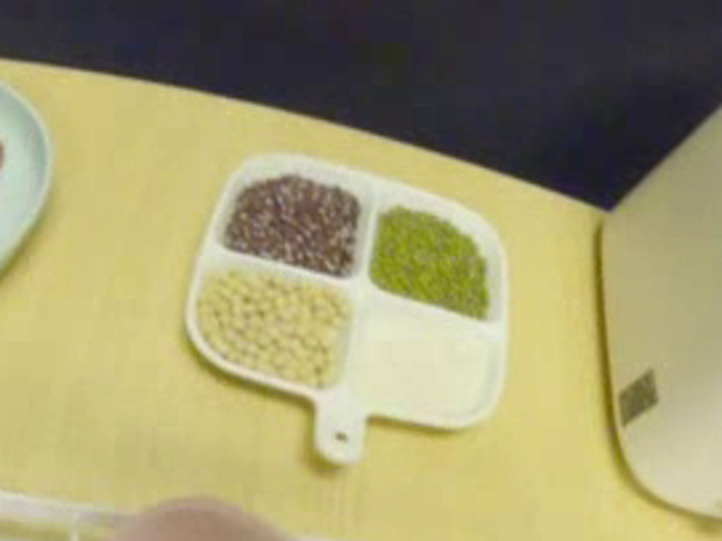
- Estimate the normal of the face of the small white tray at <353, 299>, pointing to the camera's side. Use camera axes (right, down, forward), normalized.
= [0.33, -0.62, -0.71]
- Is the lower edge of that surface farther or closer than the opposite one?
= closer
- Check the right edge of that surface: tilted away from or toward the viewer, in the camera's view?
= away
